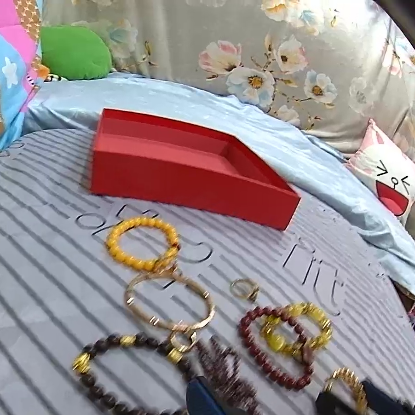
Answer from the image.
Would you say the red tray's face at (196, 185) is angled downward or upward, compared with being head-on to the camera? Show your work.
Normal (right, down, forward): (0.23, 0.53, -0.82)
Result: Down.

